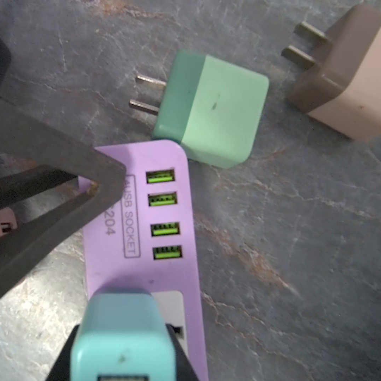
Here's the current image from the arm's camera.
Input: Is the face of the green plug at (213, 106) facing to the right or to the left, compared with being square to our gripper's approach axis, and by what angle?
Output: 0 deg
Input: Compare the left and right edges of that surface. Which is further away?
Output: Right
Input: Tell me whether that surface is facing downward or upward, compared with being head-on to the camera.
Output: Up
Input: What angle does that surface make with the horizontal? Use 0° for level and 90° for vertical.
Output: 3 deg
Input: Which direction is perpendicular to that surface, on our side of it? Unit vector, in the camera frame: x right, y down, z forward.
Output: [0.29, -0.08, -0.95]
